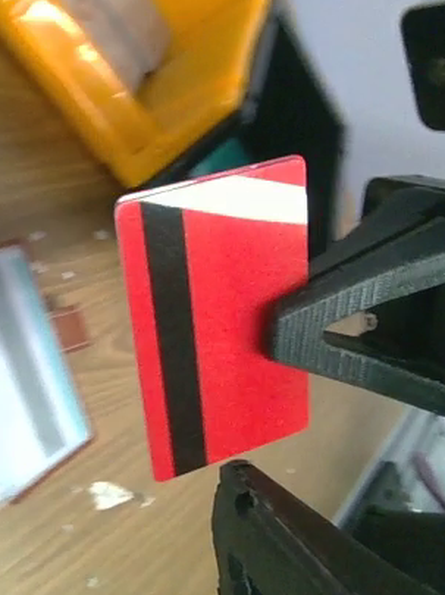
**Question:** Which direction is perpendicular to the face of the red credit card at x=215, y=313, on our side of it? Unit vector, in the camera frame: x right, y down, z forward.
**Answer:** [0.51, 0.30, -0.81]

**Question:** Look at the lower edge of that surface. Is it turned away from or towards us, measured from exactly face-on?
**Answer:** Away

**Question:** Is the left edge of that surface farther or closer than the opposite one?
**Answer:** Closer

